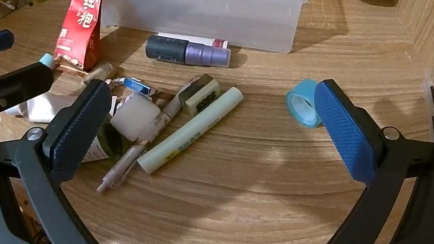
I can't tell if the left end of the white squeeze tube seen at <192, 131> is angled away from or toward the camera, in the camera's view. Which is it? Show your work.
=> Ends: left <142, 168>; right <239, 90>
Axis, right to left (right, down, forward): x=-0.71, y=0.64, z=-0.30
Result: toward
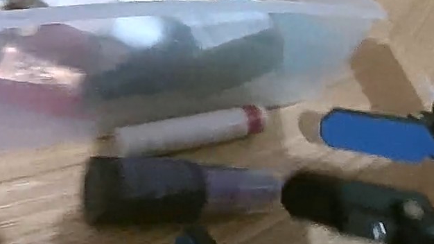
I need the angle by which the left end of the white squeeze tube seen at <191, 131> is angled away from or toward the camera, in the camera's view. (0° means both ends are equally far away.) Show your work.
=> Ends: left <114, 145>; right <267, 117>
Axis, right to left (right, down, forward): x=-0.80, y=0.14, z=-0.58
Result: 33 deg toward
